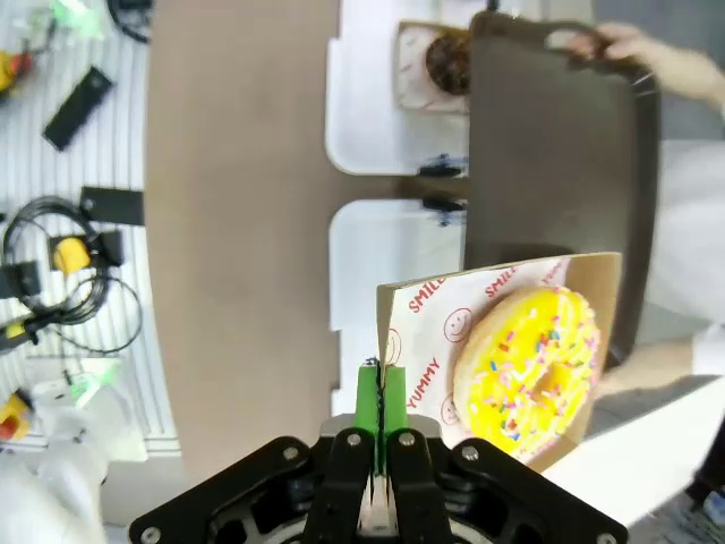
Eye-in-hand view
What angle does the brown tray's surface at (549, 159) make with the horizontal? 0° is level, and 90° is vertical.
3°
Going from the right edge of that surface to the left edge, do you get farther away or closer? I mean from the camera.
closer
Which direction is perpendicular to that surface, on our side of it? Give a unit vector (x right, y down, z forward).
(0.30, 0.19, -0.93)
